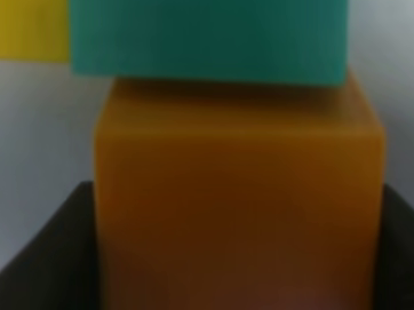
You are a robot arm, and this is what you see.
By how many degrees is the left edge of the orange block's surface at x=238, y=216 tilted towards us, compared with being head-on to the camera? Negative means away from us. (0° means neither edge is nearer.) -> 3
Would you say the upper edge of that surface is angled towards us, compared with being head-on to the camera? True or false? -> true
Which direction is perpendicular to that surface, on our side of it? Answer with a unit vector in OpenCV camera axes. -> x=0.00, y=0.40, z=-0.91
